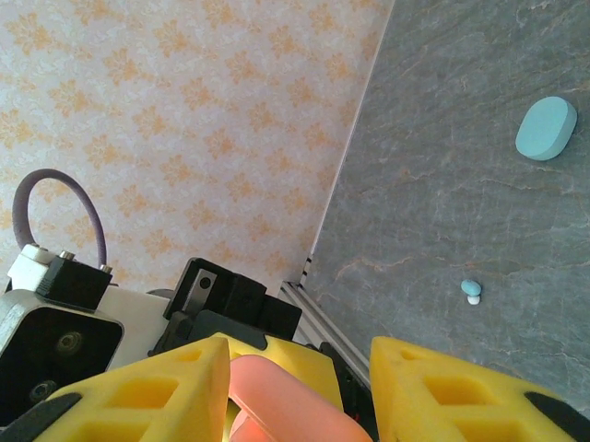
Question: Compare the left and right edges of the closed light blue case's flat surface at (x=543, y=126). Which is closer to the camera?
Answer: Right.

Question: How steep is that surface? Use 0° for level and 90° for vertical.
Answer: 2 degrees.

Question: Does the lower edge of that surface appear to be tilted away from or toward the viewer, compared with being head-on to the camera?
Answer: Toward.

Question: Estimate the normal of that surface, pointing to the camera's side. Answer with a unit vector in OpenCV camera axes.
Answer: x=-0.87, y=-0.16, z=-0.46

